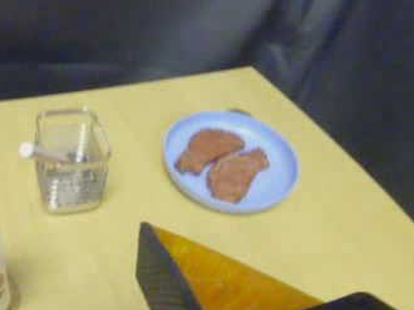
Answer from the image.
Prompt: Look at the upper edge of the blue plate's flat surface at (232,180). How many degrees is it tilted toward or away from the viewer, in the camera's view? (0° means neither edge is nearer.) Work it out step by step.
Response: Normal (right, down, forward): [0.26, -0.68, -0.69]
Result: away from the viewer by 41 degrees

